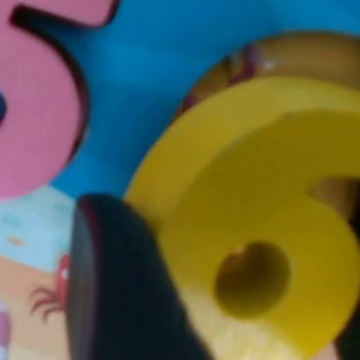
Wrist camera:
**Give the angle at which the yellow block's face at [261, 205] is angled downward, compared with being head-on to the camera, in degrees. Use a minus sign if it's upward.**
25

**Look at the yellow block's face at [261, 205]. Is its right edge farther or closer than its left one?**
farther

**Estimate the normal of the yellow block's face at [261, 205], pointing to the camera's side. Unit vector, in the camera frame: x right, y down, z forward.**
x=0.36, y=0.37, z=-0.86

